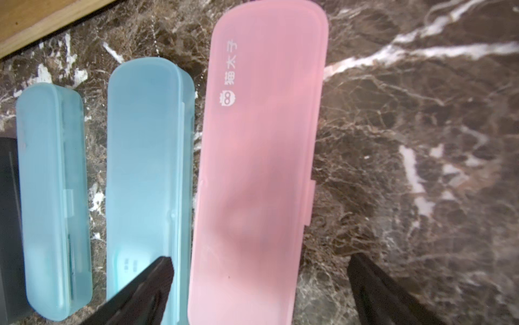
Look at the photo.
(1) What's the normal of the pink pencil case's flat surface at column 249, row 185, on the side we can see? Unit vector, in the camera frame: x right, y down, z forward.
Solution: (-0.25, 0.00, -0.97)
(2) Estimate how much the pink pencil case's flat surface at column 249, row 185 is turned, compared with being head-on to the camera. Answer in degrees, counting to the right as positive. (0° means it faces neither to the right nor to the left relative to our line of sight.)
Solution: -18
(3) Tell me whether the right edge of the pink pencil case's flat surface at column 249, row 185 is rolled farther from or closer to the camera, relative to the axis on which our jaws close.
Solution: closer
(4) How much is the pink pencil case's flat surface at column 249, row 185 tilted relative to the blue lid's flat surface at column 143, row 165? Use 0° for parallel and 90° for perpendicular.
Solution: 2 deg
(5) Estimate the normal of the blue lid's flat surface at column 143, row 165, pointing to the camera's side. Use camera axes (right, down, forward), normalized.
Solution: (-0.27, 0.03, -0.96)
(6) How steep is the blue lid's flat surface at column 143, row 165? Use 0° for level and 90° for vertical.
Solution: 1 deg
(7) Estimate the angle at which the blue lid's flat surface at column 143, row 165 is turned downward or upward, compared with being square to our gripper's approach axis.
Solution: 25 deg up
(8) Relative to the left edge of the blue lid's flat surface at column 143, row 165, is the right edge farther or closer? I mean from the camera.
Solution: closer
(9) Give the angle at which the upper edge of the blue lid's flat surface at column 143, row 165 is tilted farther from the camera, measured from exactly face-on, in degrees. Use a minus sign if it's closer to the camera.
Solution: -3
